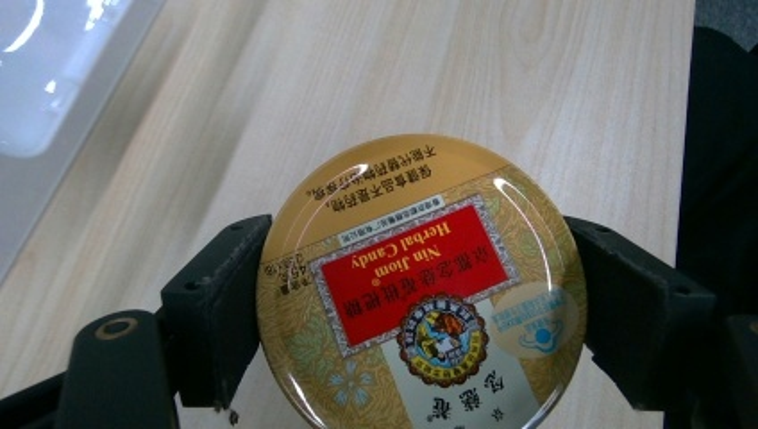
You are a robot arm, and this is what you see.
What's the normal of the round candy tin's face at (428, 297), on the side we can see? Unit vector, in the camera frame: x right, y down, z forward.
[0.01, -0.19, -0.98]

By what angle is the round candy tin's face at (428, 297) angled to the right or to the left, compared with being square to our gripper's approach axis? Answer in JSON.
{"direction": "right", "degrees": 1}

